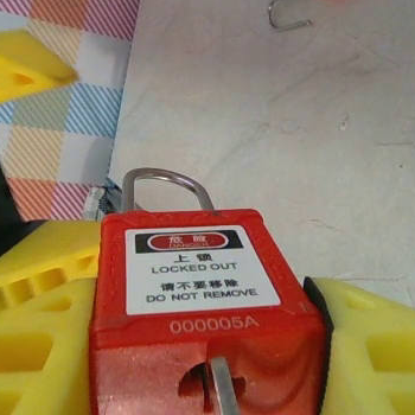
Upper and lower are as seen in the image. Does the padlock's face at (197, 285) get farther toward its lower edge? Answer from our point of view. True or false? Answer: false
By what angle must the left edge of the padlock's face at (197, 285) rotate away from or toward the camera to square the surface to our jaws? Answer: turn it away from the camera by 2 deg
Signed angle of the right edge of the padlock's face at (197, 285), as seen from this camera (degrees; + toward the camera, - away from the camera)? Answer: -2
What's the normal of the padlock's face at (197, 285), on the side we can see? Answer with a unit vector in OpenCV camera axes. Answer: (0.03, -0.87, -0.50)
